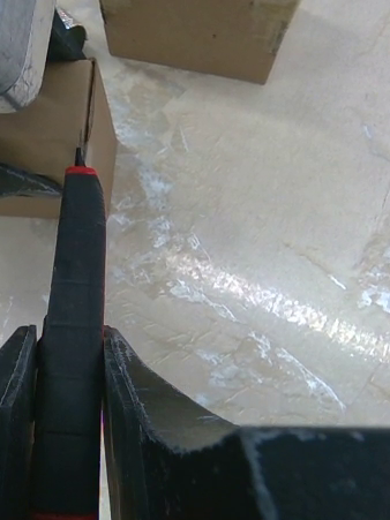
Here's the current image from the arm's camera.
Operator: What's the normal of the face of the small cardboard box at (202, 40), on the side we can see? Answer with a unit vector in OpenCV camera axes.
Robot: x=-0.27, y=0.95, z=-0.14
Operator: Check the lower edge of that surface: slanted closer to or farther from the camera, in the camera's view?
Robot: farther from the camera
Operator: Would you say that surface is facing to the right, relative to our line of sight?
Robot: no
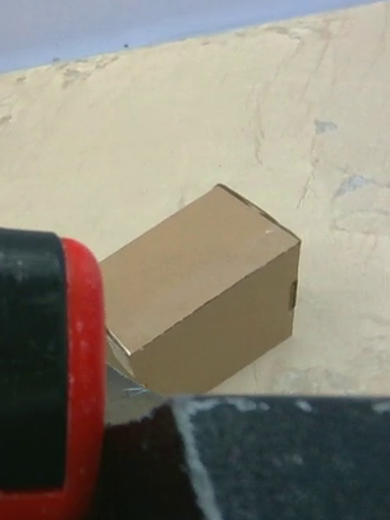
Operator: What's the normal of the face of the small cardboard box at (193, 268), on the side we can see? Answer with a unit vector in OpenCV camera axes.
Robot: x=-0.08, y=-0.60, z=-0.80
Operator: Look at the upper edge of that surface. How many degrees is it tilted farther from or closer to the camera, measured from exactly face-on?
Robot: 36° farther from the camera
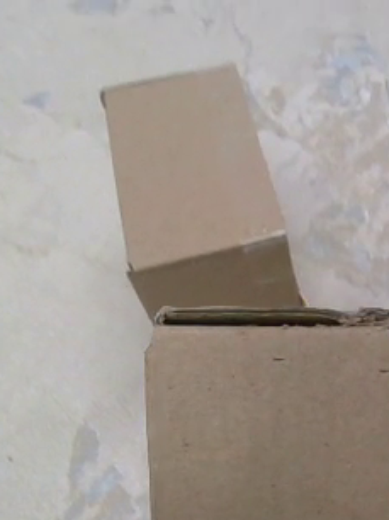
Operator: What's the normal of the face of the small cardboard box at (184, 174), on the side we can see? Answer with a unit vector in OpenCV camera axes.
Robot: x=-0.25, y=-0.65, z=-0.72
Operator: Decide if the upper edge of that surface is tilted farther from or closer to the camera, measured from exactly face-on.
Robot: farther from the camera
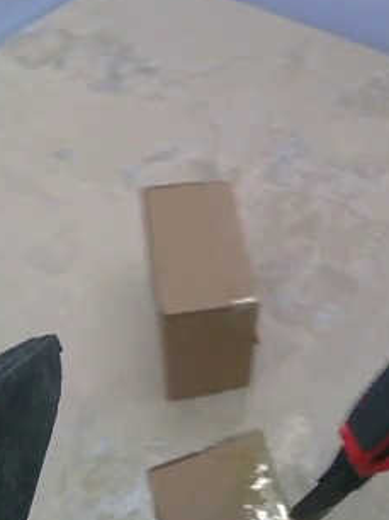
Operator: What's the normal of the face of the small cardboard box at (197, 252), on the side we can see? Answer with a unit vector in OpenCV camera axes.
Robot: x=-0.03, y=-0.64, z=-0.77
